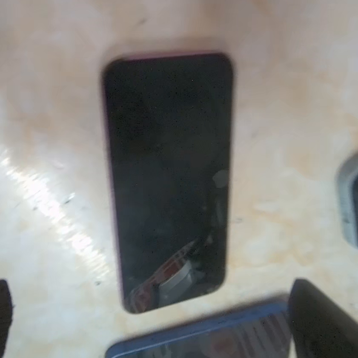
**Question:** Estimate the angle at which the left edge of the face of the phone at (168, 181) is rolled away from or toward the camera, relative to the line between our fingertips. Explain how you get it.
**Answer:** Normal (right, down, forward): [0.36, 0.43, -0.83]
Line between the fingertips: [0.99, -0.01, 0.11]
Result: Toward the camera by 15 degrees

